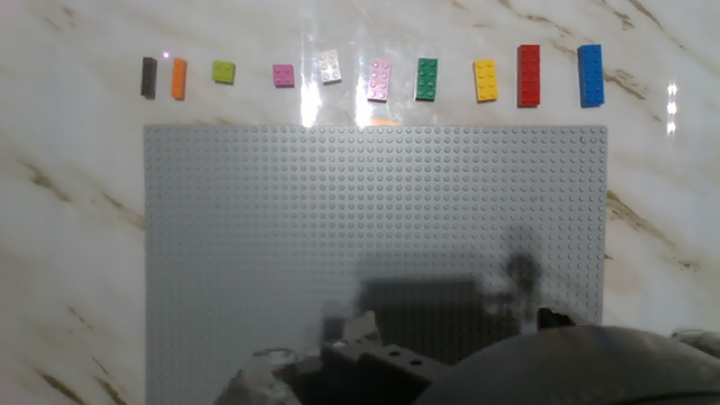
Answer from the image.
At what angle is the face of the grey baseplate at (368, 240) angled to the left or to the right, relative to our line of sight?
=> 0°
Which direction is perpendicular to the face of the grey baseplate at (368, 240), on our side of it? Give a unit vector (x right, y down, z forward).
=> [-0.02, 0.01, -1.00]
